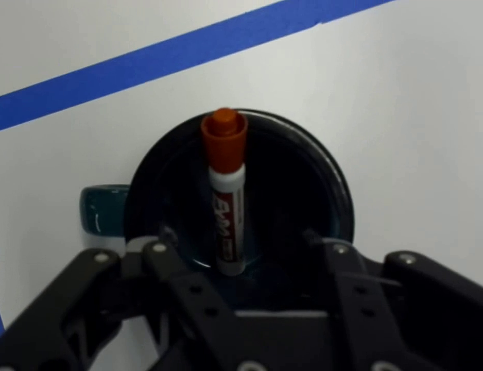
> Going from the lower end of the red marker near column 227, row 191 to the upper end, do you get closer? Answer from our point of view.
yes
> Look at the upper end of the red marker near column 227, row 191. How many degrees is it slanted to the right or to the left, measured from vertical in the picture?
3 deg left
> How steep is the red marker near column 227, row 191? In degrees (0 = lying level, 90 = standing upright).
46 deg
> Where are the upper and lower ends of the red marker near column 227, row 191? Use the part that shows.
column 223, row 108 and column 231, row 275
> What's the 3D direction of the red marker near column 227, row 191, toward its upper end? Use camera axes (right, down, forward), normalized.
(-0.01, -0.68, -0.73)
